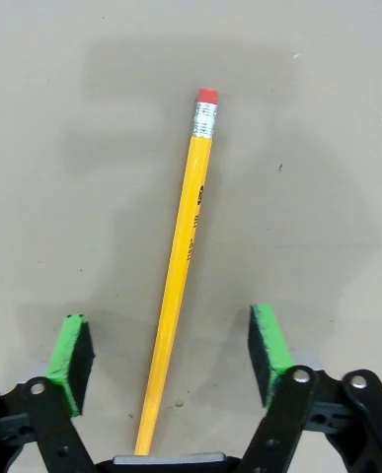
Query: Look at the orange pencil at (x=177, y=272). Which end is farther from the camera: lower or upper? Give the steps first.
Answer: Ends: lower (x=141, y=455); upper (x=210, y=88)
Axis, upper to lower (right, down, forward): (-0.18, 0.94, 0.30)
Result: The lower end.
